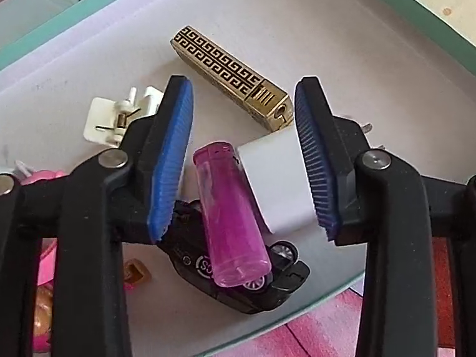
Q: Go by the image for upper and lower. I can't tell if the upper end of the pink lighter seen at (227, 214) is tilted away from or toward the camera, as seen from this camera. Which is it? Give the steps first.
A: Ends: upper (211, 143); lower (245, 284)
Axis, lower to upper (right, down, forward): (-0.18, -0.62, 0.76)
Result: Away
